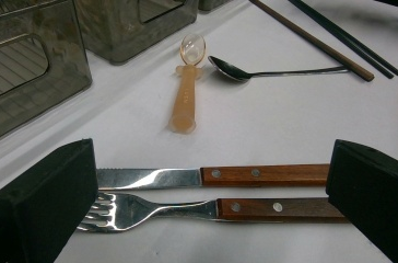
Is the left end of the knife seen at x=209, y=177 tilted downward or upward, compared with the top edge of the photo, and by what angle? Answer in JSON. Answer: {"direction": "down", "degrees": 2}
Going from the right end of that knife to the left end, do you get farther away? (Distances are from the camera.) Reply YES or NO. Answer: NO
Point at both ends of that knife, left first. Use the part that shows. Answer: x=97, y=181 and x=329, y=173
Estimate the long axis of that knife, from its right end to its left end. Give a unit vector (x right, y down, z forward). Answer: (-1.00, 0.02, -0.08)
